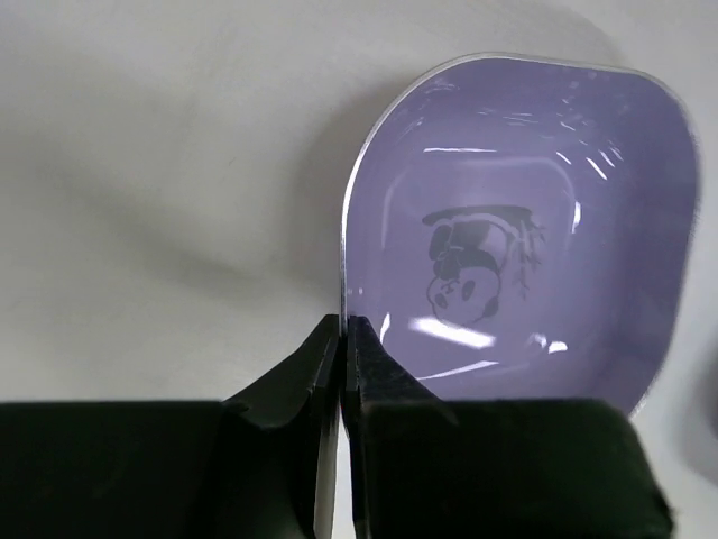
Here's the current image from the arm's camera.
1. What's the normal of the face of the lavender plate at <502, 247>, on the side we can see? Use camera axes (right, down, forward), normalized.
[0.19, 0.24, -0.95]
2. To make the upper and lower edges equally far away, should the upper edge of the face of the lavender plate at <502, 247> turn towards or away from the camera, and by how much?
Turn it 13 deg away from the camera.
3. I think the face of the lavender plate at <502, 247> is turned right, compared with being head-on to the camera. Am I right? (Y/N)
Y
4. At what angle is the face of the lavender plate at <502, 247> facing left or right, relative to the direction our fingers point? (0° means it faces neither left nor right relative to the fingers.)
14 deg right.
